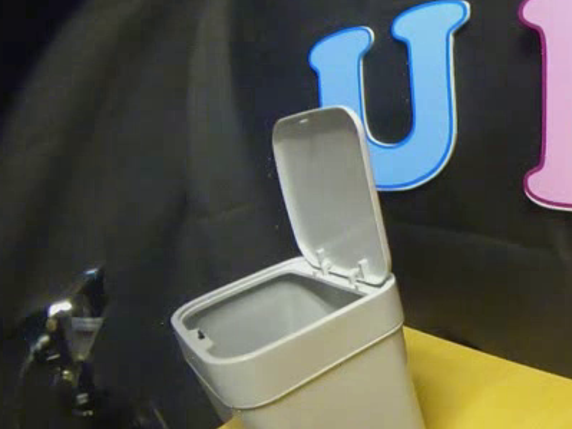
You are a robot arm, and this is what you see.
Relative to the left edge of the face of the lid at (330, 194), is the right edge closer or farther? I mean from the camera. Closer
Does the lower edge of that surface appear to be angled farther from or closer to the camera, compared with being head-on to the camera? Farther
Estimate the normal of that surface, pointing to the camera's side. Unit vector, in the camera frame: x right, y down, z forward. x=-0.85, y=0.34, z=-0.40
